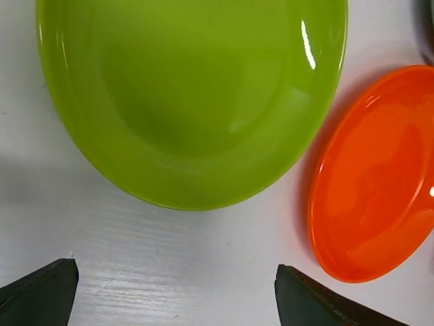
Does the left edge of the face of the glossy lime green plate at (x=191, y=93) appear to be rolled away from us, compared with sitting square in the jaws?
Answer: no
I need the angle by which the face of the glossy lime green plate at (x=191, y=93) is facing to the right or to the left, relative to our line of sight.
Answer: 26 deg right
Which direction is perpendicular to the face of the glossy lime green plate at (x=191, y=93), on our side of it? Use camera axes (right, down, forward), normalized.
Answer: [0.49, 0.20, -0.85]
